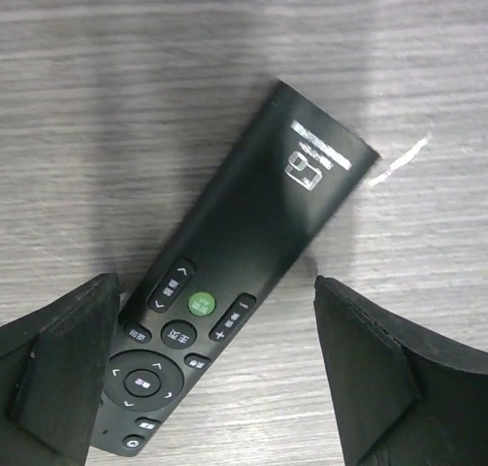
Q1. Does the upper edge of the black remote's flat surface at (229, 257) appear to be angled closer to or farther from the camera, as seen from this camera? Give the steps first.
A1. Normal (right, down, forward): (0.08, 0.36, -0.93)
Result: Closer.

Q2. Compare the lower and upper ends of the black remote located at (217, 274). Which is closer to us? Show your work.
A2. Ends: upper (329, 112); lower (97, 448)
Axis, lower to upper (right, down, forward): (0.55, -0.80, -0.26)
Result: Upper.

